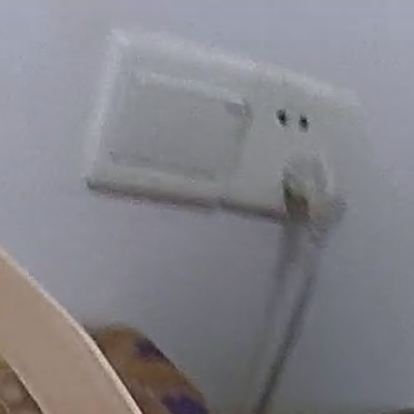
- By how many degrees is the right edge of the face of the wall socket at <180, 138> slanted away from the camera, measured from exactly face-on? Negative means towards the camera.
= 35
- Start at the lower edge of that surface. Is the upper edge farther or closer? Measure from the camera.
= Closer
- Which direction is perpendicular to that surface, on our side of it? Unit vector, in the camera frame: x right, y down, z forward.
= x=0.55, y=0.41, z=-0.73
